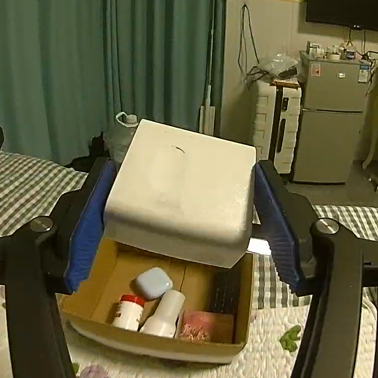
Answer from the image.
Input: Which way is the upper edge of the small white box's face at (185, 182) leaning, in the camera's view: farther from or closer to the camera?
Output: farther from the camera
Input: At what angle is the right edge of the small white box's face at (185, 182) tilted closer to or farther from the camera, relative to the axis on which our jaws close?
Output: farther from the camera by 8°
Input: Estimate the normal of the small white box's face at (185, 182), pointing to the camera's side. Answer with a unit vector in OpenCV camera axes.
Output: (0.16, -0.44, -0.88)
